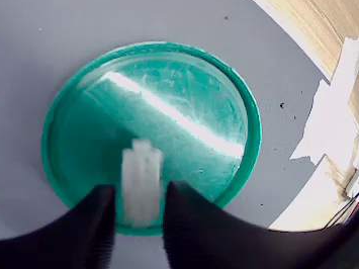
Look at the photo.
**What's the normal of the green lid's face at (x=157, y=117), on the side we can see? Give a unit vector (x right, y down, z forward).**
[0.21, 0.26, -0.94]

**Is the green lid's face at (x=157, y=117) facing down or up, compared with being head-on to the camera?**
Down.

